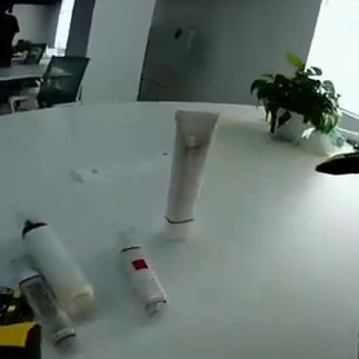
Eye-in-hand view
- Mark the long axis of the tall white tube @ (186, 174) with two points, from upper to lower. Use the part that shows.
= (198, 110) and (175, 238)
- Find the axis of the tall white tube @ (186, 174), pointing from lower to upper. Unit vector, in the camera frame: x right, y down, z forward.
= (0.15, -0.90, -0.41)
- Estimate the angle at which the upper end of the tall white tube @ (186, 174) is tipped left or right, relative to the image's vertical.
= 10 degrees right
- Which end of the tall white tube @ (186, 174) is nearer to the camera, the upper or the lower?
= upper
